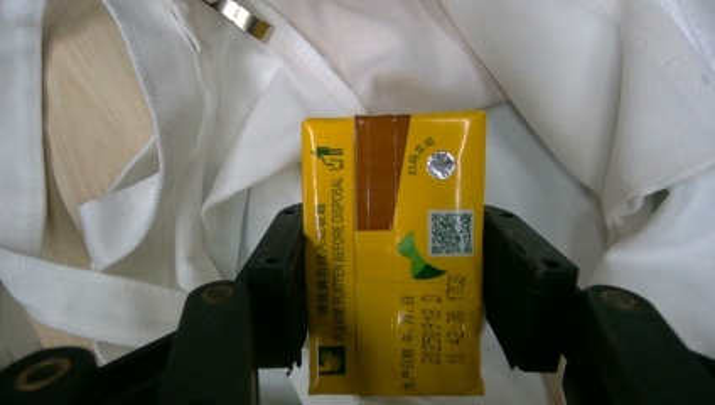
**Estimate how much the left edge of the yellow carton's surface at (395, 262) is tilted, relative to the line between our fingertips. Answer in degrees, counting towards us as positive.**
-2

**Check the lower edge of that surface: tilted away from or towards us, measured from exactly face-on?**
away from us

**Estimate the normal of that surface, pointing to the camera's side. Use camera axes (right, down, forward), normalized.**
(-0.03, 0.10, -0.99)

